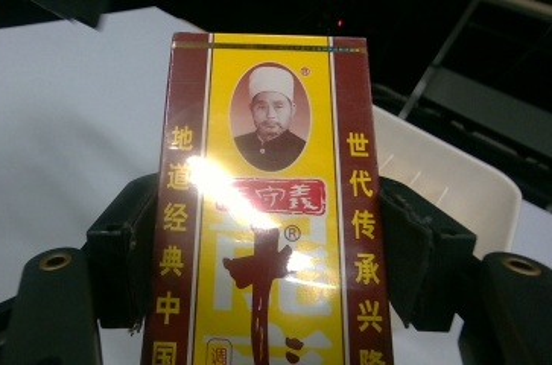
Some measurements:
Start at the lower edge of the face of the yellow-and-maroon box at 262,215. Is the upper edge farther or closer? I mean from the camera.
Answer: farther
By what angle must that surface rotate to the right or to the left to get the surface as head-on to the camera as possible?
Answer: turn it left by 5°
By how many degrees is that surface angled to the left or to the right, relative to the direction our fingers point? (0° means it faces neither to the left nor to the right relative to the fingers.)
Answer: left by 1°
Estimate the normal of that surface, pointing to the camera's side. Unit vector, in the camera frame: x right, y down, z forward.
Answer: (0.13, -0.28, -0.95)
